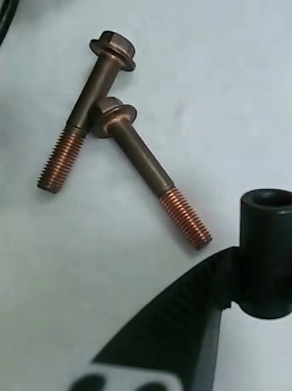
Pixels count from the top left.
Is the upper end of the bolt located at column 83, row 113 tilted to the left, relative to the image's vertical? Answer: no
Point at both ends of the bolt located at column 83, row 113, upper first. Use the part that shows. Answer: column 121, row 36 and column 45, row 190
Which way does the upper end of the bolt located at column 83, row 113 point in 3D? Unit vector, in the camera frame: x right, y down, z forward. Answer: [0.40, -0.92, 0.03]
